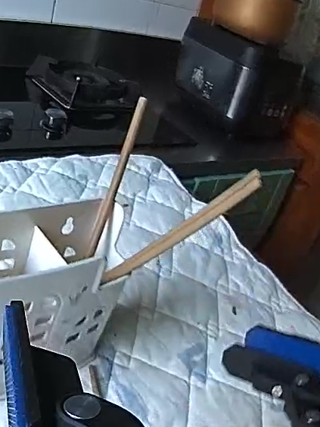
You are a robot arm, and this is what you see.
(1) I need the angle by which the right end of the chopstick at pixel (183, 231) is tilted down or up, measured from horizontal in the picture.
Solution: 34 degrees up
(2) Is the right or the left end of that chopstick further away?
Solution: the left end
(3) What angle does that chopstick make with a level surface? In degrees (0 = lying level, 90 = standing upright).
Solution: 57 degrees
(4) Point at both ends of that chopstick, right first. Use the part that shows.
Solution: (261, 176) and (101, 283)
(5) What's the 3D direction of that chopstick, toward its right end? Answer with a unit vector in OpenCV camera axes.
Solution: x=0.77, y=-0.53, z=-0.35
